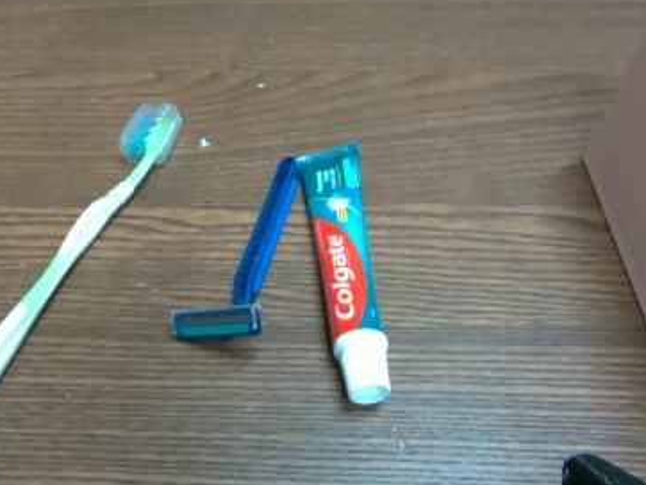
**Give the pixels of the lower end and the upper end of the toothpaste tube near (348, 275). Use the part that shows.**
(369, 404) and (327, 147)

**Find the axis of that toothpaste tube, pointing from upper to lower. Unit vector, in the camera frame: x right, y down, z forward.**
(0.10, 0.75, -0.66)

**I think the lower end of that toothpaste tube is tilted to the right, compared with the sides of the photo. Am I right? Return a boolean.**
true

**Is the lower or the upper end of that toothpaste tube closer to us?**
lower

